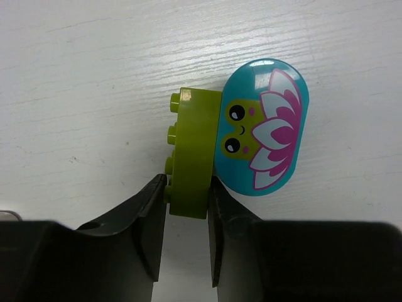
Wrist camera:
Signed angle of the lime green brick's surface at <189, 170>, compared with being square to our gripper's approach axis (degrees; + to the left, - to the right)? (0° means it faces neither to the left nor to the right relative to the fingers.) 6
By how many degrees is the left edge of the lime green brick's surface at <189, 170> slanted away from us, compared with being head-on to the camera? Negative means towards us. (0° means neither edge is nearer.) 7
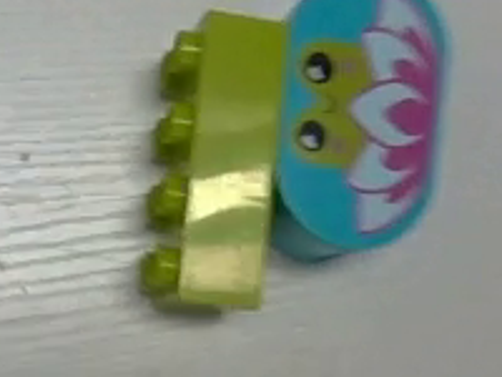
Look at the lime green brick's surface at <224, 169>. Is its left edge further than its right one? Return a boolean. False
